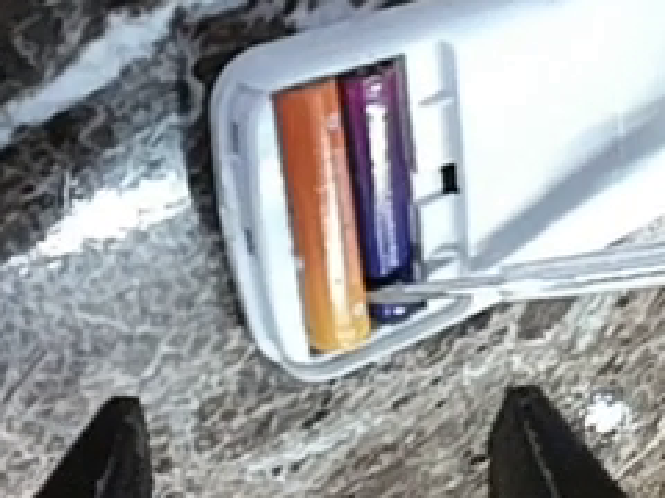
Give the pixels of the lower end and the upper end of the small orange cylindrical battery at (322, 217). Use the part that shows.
(342, 349) and (303, 84)
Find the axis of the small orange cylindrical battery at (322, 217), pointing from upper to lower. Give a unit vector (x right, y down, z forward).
x=0.12, y=0.87, z=0.47
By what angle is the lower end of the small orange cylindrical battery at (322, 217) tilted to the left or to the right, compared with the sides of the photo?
8° right
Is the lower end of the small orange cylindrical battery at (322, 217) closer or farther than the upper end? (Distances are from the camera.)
Farther
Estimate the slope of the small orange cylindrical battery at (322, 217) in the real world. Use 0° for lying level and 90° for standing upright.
1°
